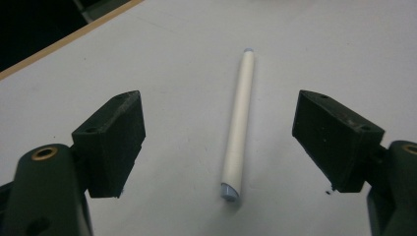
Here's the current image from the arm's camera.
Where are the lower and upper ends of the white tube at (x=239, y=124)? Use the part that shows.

(x=228, y=200) and (x=249, y=48)

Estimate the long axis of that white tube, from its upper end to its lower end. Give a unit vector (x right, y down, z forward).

(-0.19, 0.79, -0.59)

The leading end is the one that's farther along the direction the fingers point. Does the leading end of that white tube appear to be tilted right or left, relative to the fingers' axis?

Right.

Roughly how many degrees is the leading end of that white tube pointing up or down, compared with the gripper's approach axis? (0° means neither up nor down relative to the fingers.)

36° up.

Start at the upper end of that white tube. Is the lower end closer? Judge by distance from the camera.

Yes.

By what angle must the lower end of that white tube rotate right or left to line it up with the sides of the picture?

Turn it 8° right.

